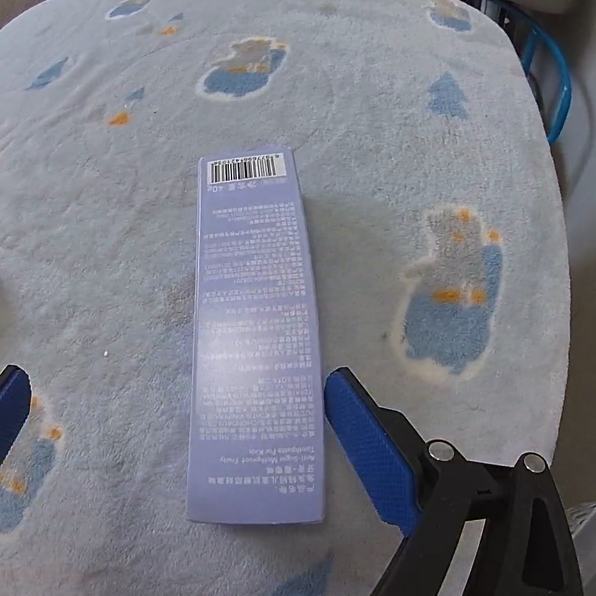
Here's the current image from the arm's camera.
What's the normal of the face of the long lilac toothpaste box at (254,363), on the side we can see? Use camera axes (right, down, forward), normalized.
(-0.04, -0.41, -0.91)
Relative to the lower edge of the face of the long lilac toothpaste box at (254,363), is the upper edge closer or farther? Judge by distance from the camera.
farther
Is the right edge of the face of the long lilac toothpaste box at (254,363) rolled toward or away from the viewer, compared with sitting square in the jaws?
toward the viewer
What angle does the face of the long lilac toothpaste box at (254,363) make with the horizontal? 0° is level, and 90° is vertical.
3 deg
